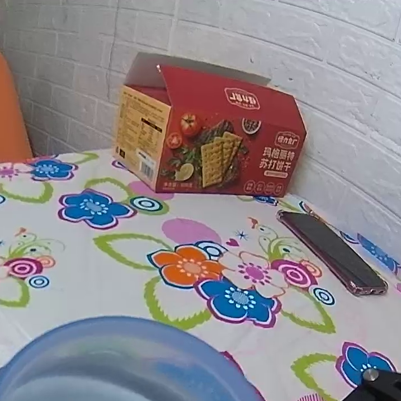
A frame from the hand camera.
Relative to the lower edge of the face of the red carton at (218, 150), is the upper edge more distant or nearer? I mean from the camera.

Nearer

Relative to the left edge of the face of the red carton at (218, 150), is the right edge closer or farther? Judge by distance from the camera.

Farther

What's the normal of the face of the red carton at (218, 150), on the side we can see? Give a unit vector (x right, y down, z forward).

(0.53, 0.45, -0.72)

